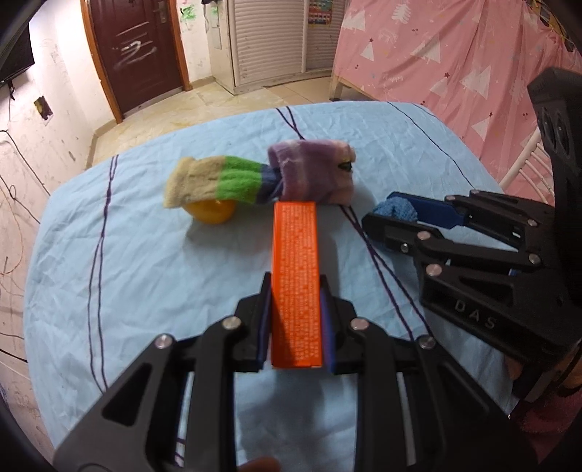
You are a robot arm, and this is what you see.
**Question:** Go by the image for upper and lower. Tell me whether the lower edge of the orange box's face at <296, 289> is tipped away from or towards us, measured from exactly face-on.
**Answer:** Towards

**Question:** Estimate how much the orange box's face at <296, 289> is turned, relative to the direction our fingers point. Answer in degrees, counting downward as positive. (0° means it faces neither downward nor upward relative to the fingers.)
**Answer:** -45

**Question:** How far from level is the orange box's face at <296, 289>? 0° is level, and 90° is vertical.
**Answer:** 2 deg

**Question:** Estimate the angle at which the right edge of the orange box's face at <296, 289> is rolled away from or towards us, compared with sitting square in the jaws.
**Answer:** 0 deg

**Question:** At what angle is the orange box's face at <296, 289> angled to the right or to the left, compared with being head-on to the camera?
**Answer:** 2 deg right

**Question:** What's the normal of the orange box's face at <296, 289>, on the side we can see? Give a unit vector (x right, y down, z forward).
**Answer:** x=0.01, y=-0.48, z=-0.88

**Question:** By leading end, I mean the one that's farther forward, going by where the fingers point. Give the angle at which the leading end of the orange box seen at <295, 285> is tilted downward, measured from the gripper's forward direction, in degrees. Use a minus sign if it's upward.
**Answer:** -45

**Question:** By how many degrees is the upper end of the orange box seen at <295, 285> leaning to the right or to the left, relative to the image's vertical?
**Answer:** 2 deg left

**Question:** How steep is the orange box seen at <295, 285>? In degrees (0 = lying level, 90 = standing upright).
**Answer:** 1 deg

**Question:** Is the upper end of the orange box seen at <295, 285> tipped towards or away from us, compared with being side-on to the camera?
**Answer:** Away

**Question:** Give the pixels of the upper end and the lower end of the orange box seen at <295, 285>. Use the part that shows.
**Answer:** <292, 200> and <299, 368>

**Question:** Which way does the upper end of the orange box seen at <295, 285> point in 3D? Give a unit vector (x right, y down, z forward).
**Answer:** x=-0.03, y=-0.88, z=0.48

